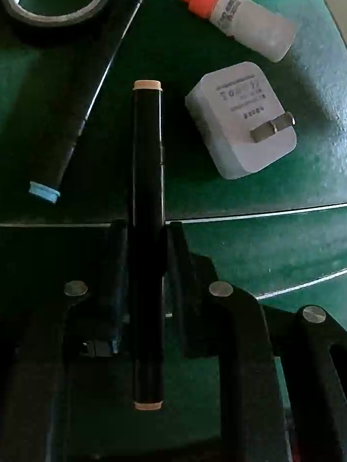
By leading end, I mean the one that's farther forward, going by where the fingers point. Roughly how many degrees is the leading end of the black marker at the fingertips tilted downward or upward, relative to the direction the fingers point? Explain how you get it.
Ends: upper (x=148, y=80); lower (x=147, y=409)
Axis, lower to upper (right, down, forward): (-0.01, -1.00, -0.01)
Fingers: (-0.09, -0.48, 0.87)
Result: 62° up
